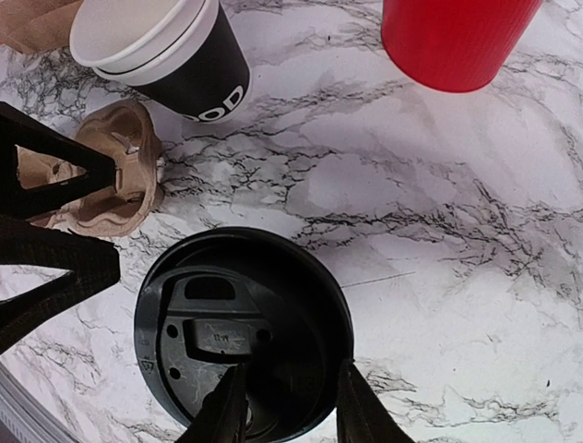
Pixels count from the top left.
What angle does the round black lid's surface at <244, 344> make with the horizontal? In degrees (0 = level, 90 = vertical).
6 degrees
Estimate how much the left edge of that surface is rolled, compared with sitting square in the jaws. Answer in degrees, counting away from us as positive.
12
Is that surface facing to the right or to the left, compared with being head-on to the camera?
to the left
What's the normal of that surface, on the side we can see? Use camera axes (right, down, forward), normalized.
[-0.20, 0.01, -0.98]
